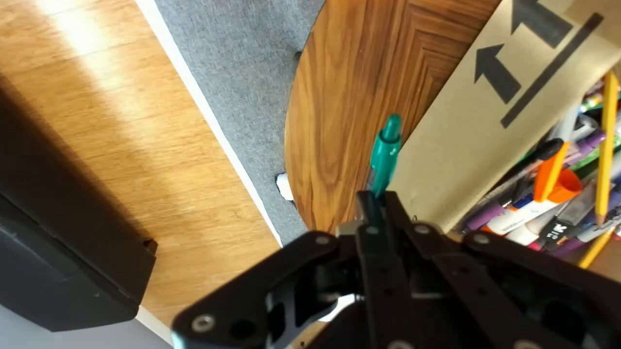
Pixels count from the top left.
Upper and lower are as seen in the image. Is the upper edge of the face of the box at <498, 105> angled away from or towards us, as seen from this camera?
Away
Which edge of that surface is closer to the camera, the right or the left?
Right
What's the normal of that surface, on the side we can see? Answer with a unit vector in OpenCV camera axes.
[-0.92, -0.27, -0.28]
